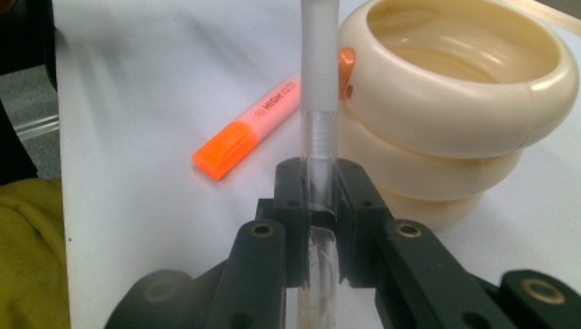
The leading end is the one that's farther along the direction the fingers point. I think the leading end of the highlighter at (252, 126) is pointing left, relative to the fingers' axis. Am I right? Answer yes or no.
No.
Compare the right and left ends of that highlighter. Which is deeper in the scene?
The right end.
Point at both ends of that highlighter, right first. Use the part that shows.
(302, 81) and (202, 172)
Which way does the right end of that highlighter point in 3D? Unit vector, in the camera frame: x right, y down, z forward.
x=0.57, y=-0.64, z=0.51
